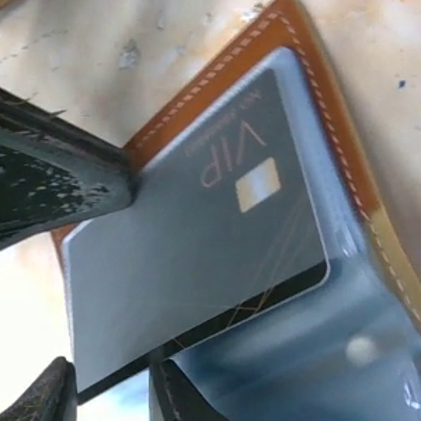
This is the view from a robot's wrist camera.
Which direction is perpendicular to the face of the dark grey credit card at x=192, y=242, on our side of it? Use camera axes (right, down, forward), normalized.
[-0.68, -0.29, -0.68]
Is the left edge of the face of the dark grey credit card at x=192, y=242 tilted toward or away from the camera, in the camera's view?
Away.
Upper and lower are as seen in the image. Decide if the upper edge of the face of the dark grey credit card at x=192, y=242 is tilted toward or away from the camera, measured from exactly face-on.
Away.
